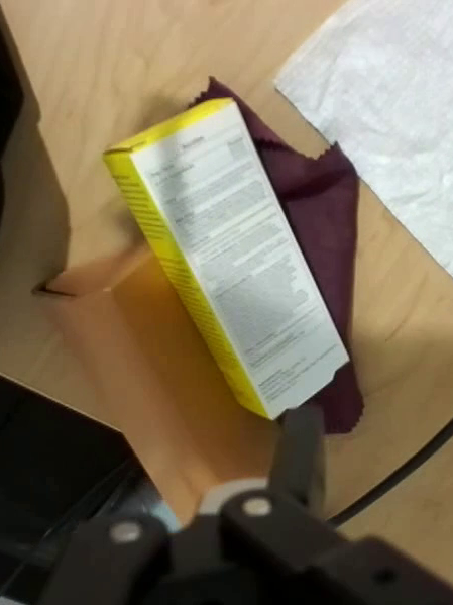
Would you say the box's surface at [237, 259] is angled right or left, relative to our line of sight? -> right
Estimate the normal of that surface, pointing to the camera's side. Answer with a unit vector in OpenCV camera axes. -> (0.47, 0.11, -0.88)
